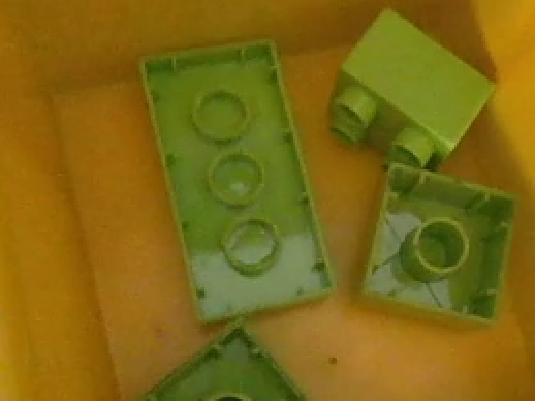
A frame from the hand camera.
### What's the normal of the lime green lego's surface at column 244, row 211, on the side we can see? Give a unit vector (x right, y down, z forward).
x=0.01, y=-0.20, z=-0.98

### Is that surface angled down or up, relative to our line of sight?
Up.

